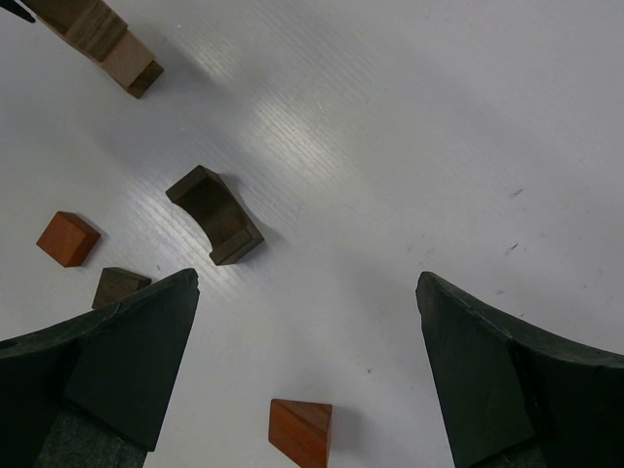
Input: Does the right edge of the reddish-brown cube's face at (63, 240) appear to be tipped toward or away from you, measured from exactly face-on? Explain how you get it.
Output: Normal (right, down, forward): x=-0.13, y=-0.06, z=-0.99
Result: Toward.
